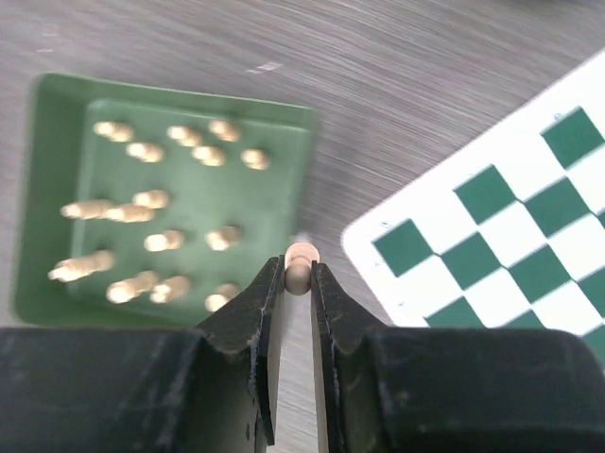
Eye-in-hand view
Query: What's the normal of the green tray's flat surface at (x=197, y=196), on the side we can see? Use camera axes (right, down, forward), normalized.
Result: [-0.09, 0.08, -0.99]
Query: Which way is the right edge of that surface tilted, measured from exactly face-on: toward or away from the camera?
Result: toward
